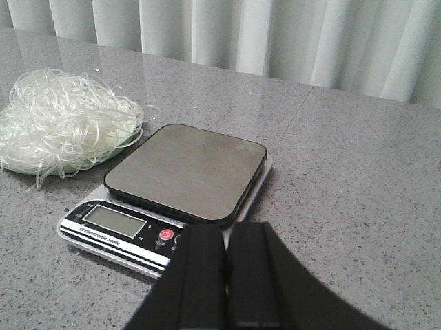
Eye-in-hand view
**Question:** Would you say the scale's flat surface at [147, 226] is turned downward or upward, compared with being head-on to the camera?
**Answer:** up

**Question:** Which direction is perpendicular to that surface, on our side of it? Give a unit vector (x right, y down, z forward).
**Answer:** [0.00, -0.76, -0.65]

